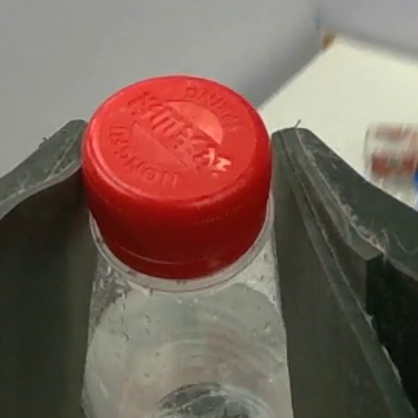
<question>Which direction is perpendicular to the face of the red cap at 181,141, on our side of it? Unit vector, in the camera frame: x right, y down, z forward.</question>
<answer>x=-0.01, y=-0.52, z=-0.85</answer>
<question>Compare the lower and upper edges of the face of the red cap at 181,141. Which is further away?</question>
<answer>upper</answer>
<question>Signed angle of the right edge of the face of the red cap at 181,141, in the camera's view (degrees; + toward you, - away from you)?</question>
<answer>3</answer>
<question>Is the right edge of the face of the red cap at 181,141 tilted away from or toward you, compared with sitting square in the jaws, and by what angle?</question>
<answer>toward by 2°</answer>
